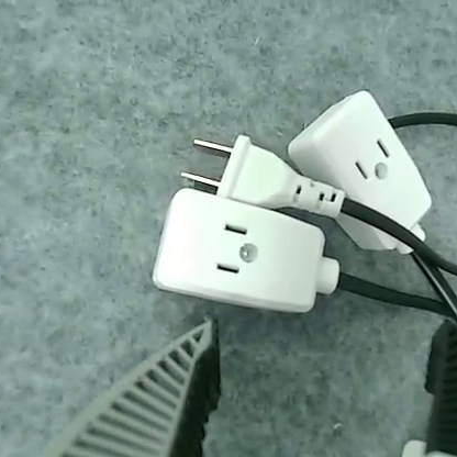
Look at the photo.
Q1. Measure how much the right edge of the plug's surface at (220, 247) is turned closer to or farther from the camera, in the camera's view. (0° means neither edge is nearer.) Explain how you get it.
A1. Normal (right, down, forward): x=0.22, y=-0.20, z=-0.96
Result: 12° farther from the camera

